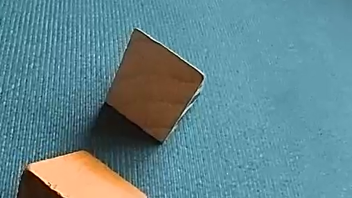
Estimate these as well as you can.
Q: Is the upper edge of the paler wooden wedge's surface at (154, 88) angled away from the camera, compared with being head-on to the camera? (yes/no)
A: no
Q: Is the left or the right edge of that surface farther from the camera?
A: the left edge
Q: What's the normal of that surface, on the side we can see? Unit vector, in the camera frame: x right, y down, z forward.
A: [-0.44, 0.52, -0.74]
